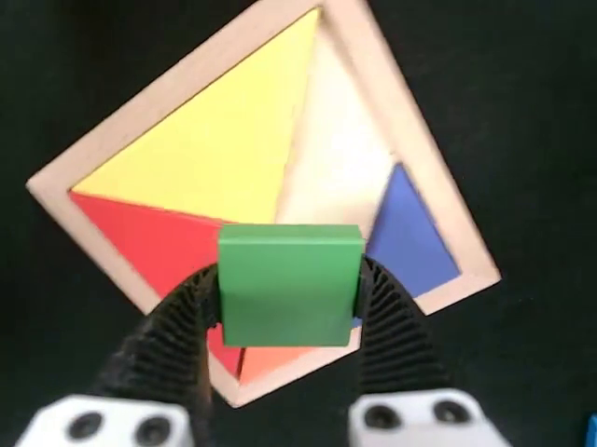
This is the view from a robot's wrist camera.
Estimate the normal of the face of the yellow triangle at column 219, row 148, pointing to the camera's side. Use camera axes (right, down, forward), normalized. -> [0.00, 0.38, -0.92]
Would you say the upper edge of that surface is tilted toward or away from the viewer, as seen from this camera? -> toward
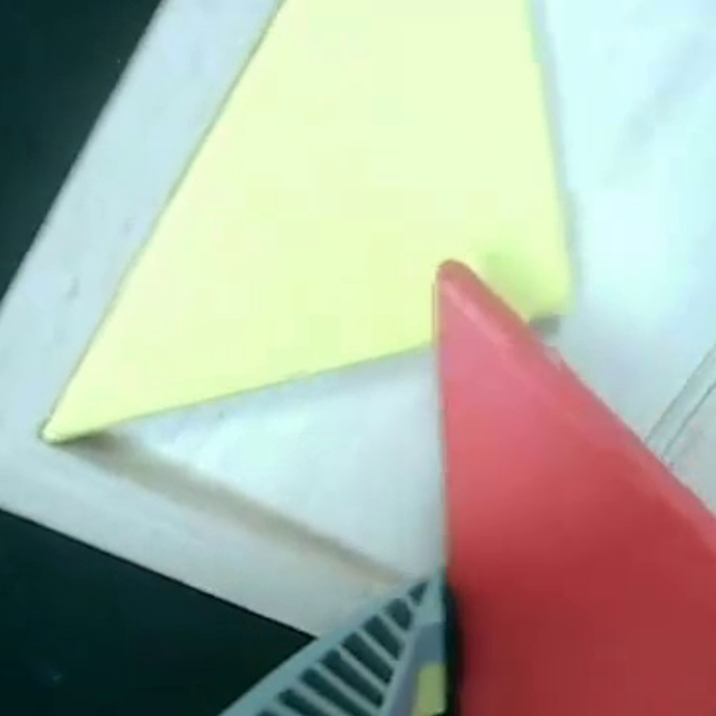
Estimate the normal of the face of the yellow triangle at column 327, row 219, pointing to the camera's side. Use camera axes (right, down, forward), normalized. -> [0.14, 0.21, -0.97]
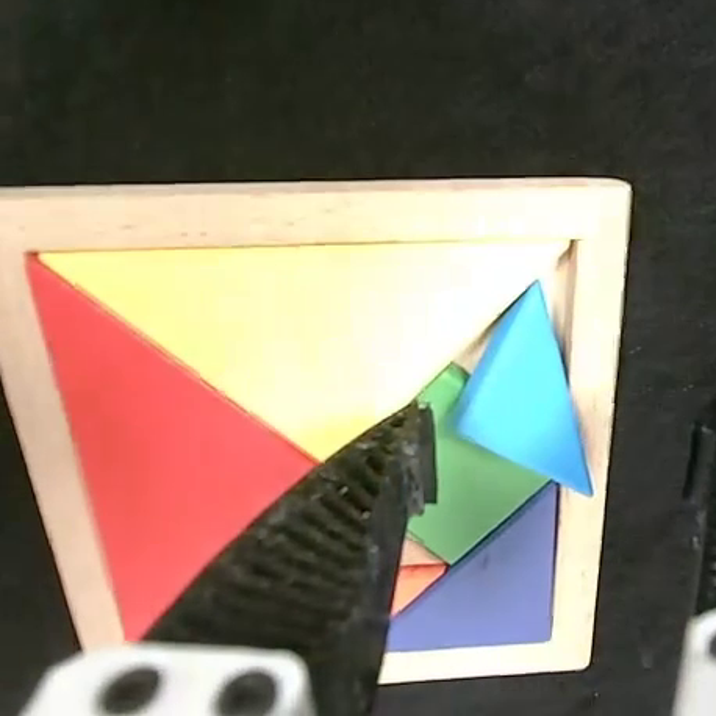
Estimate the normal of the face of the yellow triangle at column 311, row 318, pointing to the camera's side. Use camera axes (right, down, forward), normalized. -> [-0.06, 0.38, -0.92]
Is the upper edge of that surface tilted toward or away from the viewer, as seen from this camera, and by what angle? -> 19 deg toward
